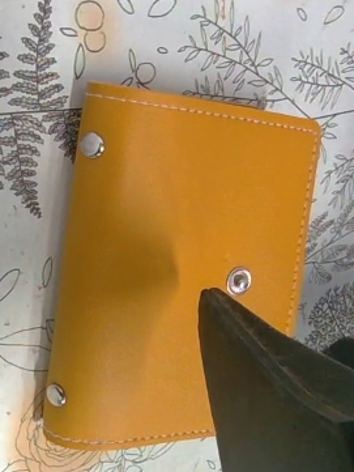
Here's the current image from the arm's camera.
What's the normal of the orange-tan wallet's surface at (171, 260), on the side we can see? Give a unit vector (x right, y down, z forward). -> (0.53, 0.25, -0.81)
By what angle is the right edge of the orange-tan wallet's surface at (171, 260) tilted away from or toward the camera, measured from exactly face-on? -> 33° away
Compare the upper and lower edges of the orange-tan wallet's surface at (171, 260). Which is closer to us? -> Upper
